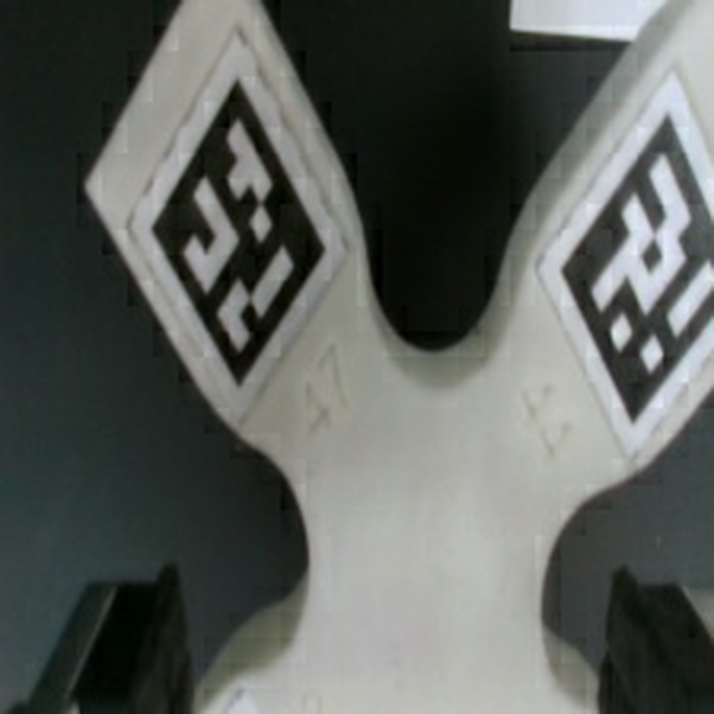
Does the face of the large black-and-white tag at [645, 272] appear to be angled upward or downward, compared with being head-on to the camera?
Down.
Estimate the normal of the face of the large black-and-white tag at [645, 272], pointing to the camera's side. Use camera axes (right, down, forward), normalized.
x=-0.03, y=0.23, z=-0.97
